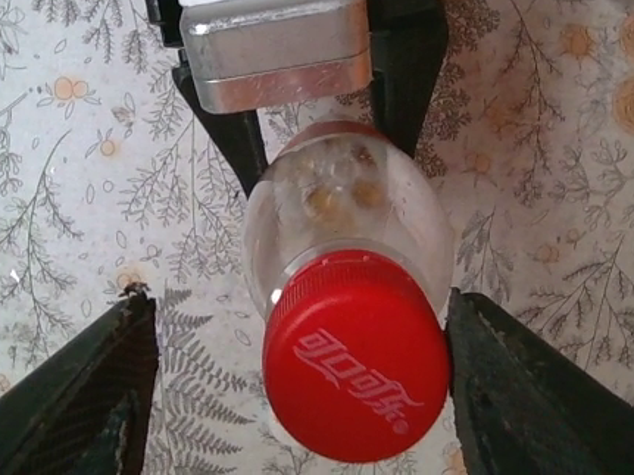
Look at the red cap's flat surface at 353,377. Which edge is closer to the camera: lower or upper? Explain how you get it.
Normal (right, down, forward): (0.00, 0.34, -0.94)
Result: upper
